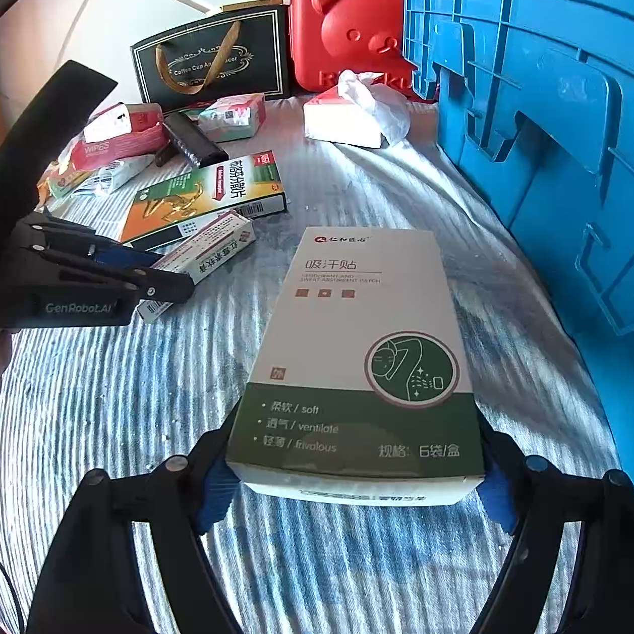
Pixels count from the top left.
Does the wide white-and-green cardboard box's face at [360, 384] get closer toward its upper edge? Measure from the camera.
no
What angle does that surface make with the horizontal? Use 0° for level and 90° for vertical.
13 degrees
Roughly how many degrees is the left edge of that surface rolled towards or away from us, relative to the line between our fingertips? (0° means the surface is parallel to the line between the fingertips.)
away by 1 degree
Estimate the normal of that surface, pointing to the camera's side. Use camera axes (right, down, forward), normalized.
(-0.10, -0.71, -0.70)
